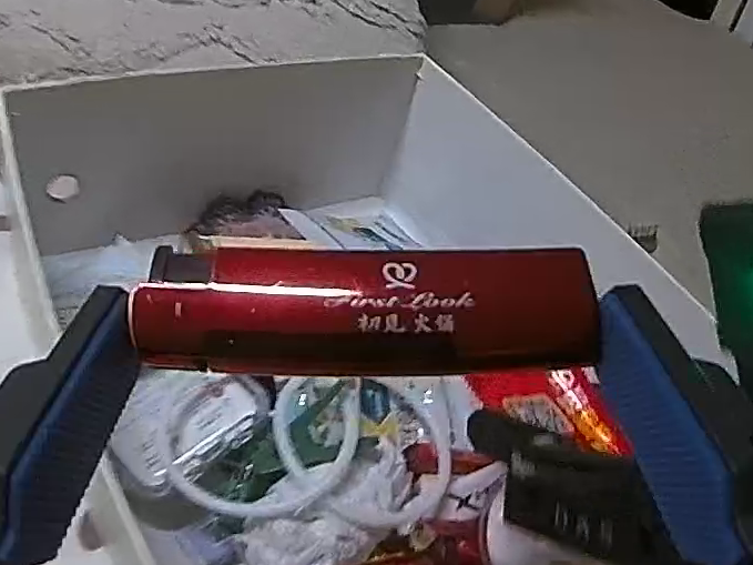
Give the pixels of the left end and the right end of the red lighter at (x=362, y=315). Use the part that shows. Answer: (x=124, y=307) and (x=599, y=308)
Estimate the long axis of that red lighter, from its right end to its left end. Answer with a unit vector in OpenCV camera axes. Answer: [-1.00, 0.00, -0.07]
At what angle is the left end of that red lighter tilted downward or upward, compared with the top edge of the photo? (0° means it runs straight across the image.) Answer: 0 degrees
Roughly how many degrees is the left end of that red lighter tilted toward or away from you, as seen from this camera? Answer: 3 degrees toward me
